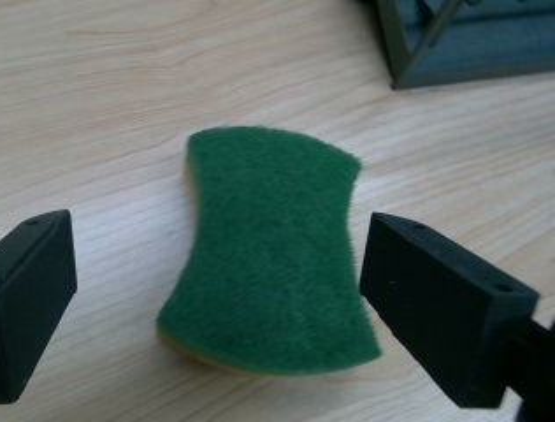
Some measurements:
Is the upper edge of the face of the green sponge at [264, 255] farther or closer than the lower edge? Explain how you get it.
Normal (right, down, forward): x=0.25, y=-0.45, z=-0.86
Result: Farther.
